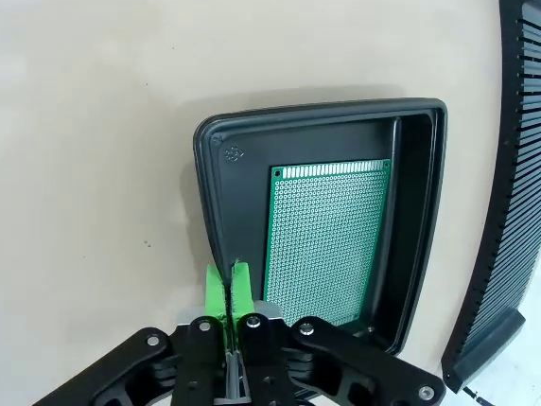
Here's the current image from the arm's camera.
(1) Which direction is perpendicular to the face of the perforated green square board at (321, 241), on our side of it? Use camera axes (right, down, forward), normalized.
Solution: [0.41, 0.36, -0.84]
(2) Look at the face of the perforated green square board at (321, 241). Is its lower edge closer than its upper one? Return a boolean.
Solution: false
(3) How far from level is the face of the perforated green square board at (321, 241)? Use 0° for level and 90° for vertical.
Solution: 2°
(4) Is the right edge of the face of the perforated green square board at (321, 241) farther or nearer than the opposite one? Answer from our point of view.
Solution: farther
